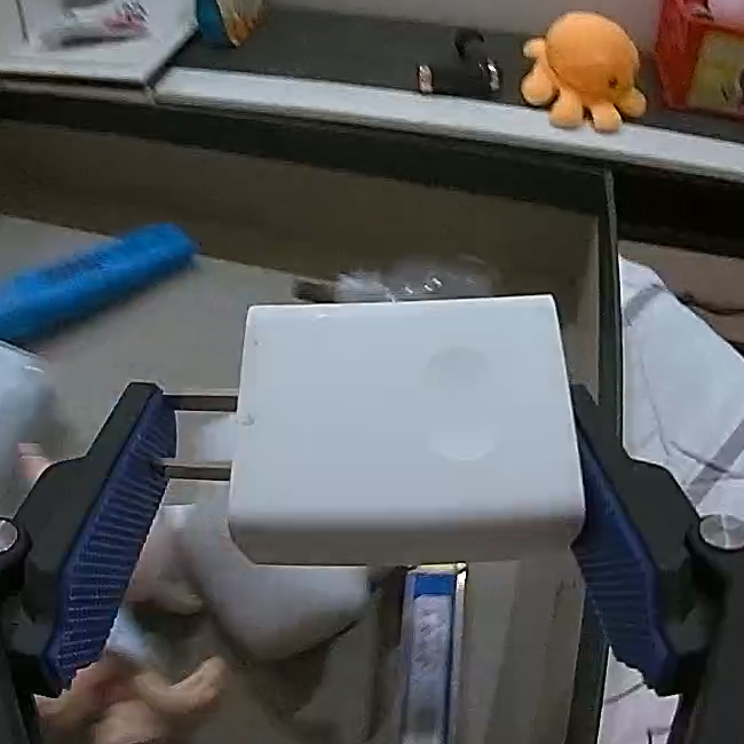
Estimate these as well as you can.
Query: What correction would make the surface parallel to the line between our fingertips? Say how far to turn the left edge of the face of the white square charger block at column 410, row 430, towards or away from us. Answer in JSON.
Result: {"turn": "towards", "degrees": 6}
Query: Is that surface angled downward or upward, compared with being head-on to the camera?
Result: Up
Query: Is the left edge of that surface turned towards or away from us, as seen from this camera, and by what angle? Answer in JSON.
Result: {"direction": "away", "degrees": 2}
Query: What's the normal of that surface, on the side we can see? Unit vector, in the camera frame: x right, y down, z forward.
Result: x=-0.08, y=-0.49, z=-0.87
